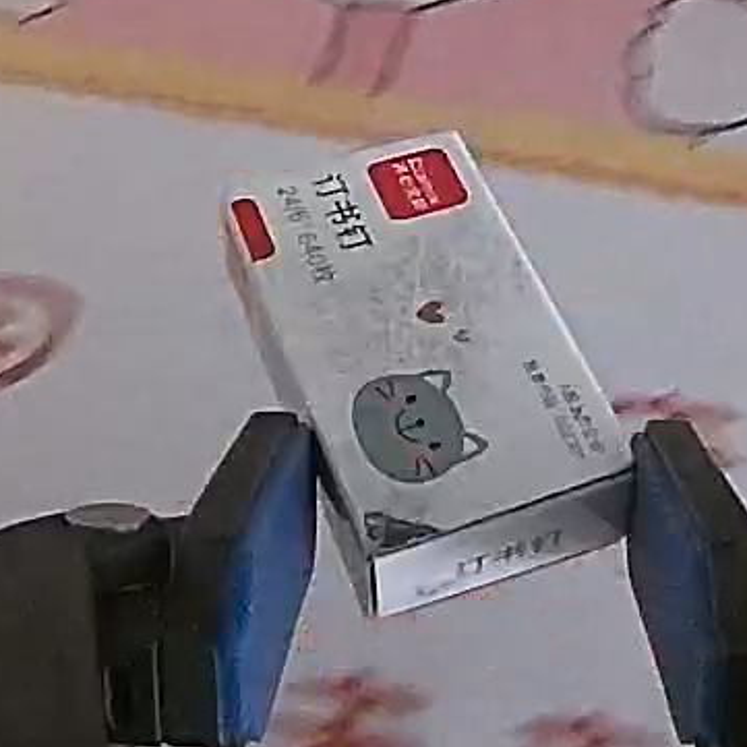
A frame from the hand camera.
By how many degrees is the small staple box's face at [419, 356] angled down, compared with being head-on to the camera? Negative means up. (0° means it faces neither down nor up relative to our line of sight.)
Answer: -37
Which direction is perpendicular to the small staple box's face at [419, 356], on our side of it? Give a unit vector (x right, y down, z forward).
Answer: x=-0.08, y=-0.59, z=-0.81
